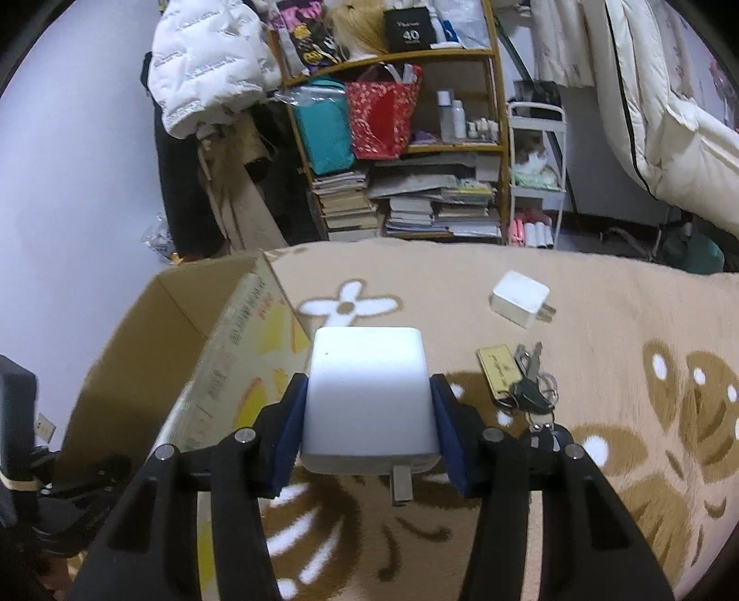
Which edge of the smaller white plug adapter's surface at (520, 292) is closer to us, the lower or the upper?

Lower

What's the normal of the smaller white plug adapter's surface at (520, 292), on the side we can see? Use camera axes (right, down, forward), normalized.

x=-0.20, y=-0.69, z=-0.70

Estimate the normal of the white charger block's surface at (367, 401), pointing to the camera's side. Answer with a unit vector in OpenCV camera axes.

x=-0.01, y=-0.71, z=-0.70

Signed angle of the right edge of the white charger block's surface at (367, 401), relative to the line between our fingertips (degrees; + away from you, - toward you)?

-1

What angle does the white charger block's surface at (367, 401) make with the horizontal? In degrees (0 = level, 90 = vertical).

10°

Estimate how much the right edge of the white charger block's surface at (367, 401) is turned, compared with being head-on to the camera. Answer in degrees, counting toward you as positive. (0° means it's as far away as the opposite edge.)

1

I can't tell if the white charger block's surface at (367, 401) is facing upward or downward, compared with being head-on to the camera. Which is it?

Up

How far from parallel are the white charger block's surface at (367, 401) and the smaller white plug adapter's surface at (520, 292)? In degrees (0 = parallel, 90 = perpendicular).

11°

